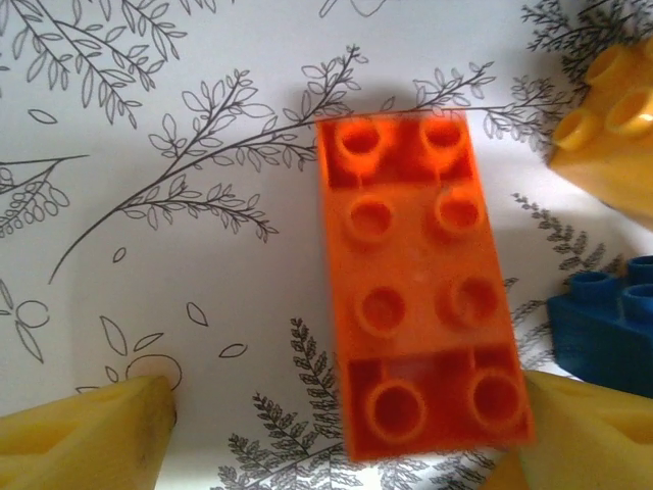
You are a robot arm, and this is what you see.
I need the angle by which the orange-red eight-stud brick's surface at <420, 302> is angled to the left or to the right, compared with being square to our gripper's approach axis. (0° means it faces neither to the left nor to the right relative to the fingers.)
Right by 5°.

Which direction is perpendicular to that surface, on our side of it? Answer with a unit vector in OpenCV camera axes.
(0.04, -0.17, -0.98)

